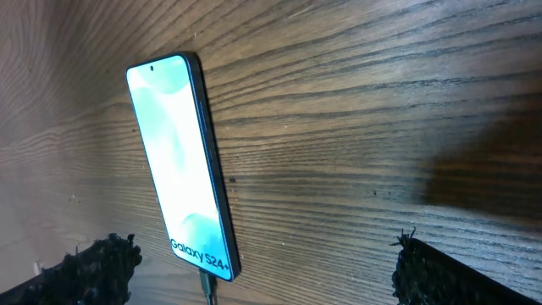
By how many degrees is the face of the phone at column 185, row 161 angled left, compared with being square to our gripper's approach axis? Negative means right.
36

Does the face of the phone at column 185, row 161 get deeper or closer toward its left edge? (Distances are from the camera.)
Deeper.

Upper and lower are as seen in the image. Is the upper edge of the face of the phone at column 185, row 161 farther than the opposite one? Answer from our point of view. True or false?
False.

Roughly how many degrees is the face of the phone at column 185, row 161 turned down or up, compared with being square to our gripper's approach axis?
Up by 3°.

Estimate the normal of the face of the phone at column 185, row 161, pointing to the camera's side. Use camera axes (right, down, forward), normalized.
(-0.58, 0.29, -0.76)

